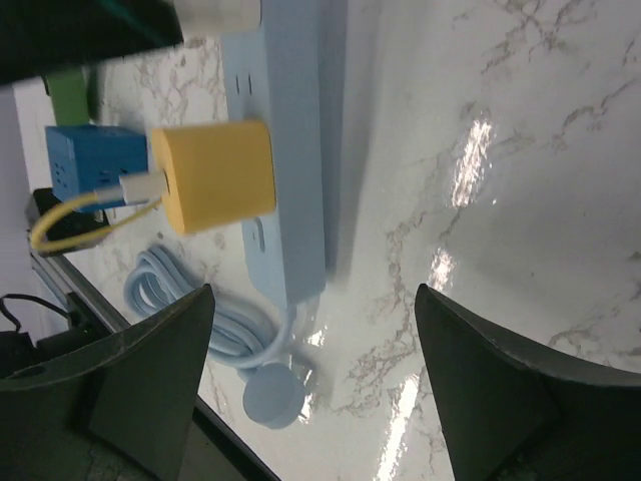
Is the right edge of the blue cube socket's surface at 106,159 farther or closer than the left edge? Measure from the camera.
farther
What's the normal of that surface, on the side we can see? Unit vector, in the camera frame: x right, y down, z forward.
x=0.73, y=0.27, z=-0.62
